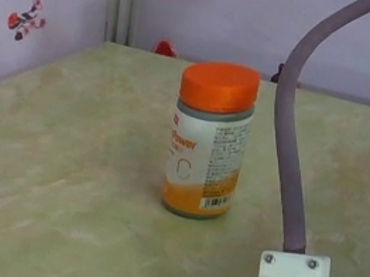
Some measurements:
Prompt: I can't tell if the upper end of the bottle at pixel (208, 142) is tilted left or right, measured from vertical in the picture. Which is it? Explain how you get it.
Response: Ends: upper (227, 63); lower (191, 218)
Result: right

